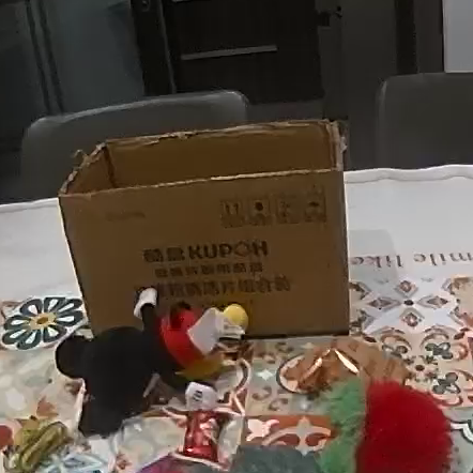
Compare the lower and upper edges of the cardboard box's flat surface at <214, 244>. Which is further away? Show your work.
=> Normal (right, down, forward): x=-0.10, y=0.46, z=-0.88
Result: lower
